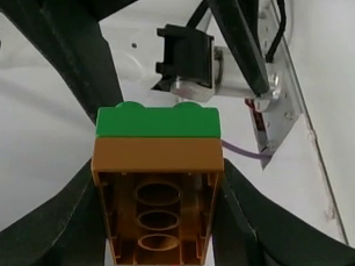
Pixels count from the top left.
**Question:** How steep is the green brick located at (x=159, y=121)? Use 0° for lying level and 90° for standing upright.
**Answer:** 77°

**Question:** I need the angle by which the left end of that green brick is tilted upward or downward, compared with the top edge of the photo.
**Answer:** 2° upward

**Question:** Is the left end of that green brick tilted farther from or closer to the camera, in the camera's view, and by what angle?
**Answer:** 3° farther from the camera

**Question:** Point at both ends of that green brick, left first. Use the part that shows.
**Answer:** (x=96, y=119) and (x=221, y=123)

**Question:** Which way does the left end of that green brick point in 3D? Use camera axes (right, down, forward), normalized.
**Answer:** (-1.00, -0.03, 0.01)

